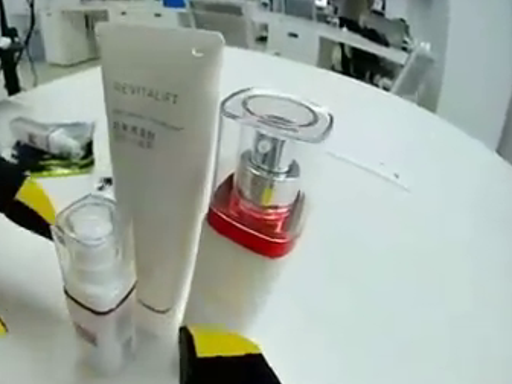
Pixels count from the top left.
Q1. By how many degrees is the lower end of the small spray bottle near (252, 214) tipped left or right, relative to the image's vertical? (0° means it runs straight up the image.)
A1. left by 16 deg

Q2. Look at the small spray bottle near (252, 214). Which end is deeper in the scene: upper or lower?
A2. lower

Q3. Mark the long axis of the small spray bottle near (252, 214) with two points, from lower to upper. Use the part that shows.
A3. (210, 331) and (277, 92)

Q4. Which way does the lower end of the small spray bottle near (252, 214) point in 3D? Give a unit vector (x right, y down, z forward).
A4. x=-0.23, y=0.89, z=0.39

